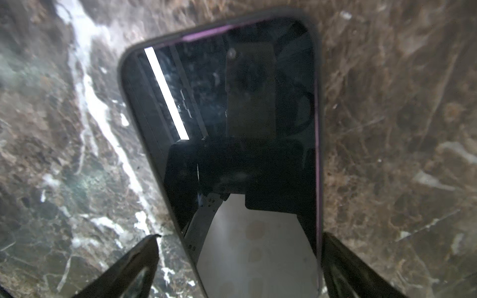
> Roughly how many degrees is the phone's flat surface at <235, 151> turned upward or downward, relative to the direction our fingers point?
up by 5°
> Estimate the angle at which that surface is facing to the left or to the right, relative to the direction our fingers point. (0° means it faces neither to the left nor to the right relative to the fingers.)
left by 3°
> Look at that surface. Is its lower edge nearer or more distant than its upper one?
more distant
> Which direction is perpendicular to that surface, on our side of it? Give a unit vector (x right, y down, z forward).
[-0.03, 0.37, -0.93]
